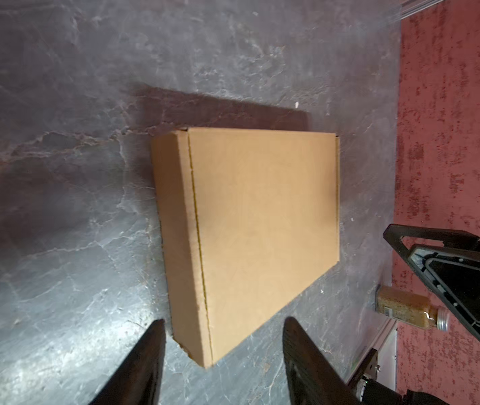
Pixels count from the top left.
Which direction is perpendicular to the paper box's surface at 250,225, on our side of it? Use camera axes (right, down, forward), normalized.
(0.70, 0.05, -0.71)
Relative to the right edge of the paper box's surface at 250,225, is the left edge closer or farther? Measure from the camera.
Closer.
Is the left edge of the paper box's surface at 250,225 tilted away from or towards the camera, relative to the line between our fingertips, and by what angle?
Towards by 40 degrees.
